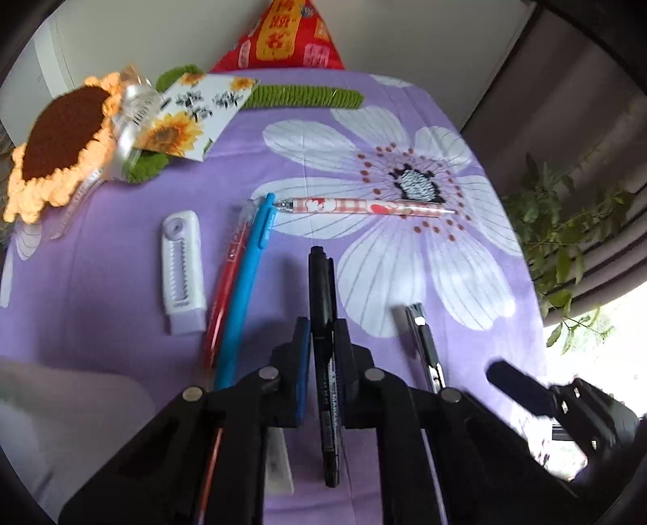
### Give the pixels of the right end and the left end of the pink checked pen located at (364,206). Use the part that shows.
(454,212) and (273,206)

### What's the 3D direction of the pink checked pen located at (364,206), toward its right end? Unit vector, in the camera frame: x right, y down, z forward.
[0.98, -0.04, 0.21]

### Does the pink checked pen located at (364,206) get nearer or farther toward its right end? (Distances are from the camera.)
Farther

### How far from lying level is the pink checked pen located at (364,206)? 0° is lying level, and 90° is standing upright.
2°

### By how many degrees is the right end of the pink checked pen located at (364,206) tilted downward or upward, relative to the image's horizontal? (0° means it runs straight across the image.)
2° downward

